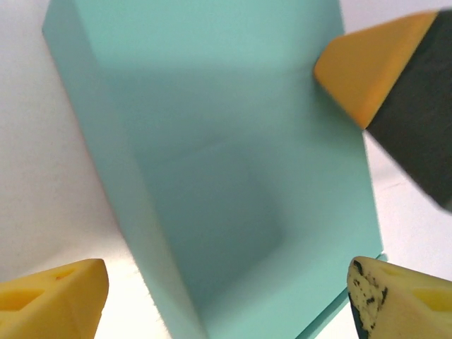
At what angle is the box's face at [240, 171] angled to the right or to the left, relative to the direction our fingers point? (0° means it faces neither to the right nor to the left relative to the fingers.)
to the right by 36 deg
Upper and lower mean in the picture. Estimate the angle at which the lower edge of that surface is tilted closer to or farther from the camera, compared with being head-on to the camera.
0 deg
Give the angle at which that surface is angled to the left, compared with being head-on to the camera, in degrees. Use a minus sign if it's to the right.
-36
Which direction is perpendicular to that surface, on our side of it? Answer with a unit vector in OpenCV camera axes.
[0.54, 0.00, -0.84]
